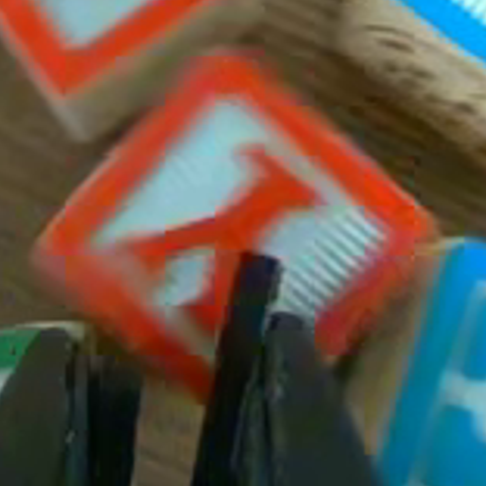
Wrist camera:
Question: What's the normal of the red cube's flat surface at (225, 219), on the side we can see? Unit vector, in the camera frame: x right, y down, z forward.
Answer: (0.05, -0.06, -1.00)

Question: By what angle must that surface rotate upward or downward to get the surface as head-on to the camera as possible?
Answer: turn it 5 deg down

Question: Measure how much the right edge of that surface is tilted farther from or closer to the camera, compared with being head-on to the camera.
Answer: 2 deg farther

